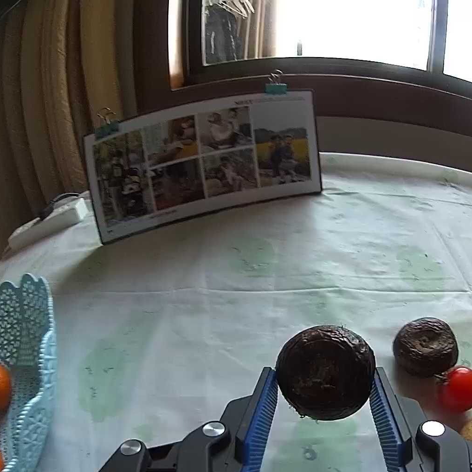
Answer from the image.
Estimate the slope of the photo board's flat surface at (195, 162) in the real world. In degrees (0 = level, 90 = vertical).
72°

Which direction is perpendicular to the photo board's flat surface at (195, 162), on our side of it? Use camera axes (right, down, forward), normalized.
[0.11, 0.19, -0.98]

